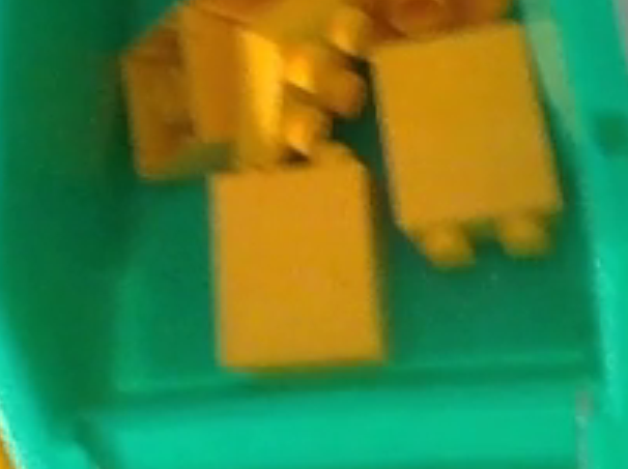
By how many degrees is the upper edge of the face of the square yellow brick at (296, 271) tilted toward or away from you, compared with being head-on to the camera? Away from me by 7 deg
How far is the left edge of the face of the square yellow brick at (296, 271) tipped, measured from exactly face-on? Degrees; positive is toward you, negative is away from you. -10
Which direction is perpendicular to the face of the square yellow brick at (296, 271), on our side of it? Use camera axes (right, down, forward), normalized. [-0.15, -0.15, -0.98]
